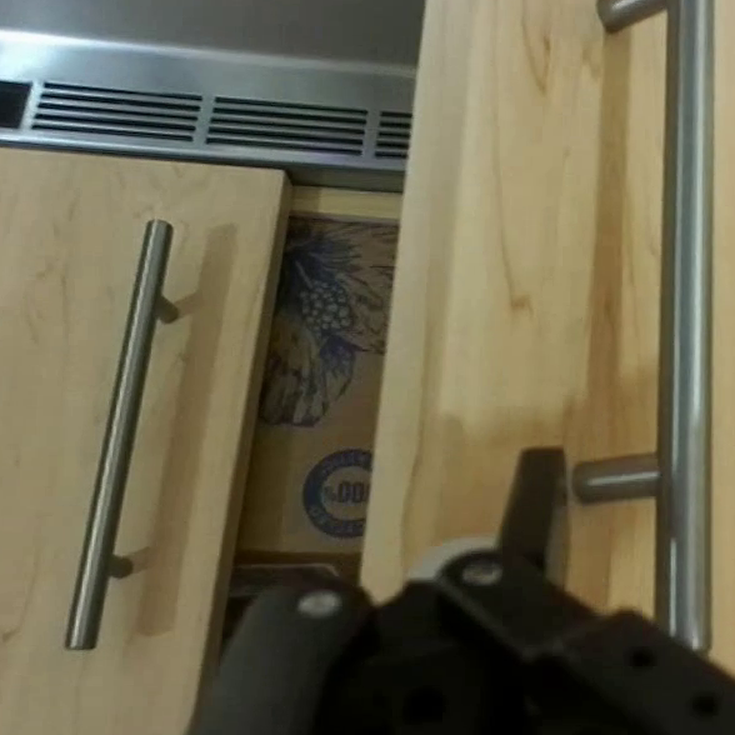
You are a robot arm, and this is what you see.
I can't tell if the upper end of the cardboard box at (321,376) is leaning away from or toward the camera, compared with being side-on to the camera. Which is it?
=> away from the camera
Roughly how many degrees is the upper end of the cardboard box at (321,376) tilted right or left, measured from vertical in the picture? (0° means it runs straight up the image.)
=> 8° right
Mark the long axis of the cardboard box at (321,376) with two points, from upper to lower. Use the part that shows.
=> (346,187) and (296,567)
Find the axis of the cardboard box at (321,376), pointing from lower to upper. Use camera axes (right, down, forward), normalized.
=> (0.11, -0.93, 0.35)
